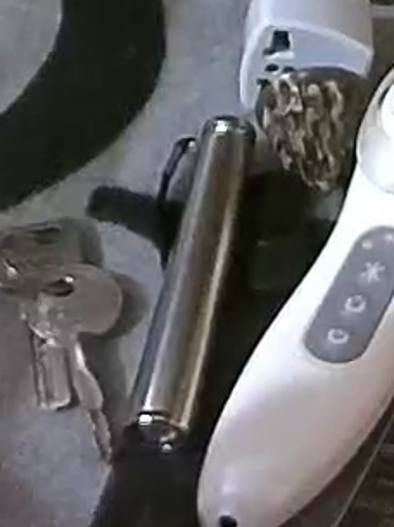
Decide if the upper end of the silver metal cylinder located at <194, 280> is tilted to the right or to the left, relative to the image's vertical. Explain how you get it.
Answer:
Ends: upper <229, 115>; lower <155, 442>
Result: right
